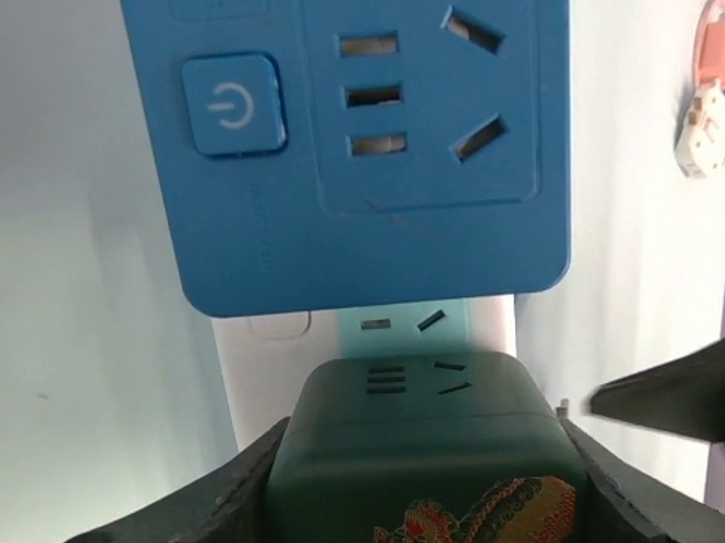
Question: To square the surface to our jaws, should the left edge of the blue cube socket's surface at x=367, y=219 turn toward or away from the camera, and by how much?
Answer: Turn it away from the camera by 2°.

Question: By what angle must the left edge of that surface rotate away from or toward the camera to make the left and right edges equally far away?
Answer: Turn it toward the camera by 5°.

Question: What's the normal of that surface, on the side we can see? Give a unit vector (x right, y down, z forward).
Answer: [-0.09, 0.19, -0.98]

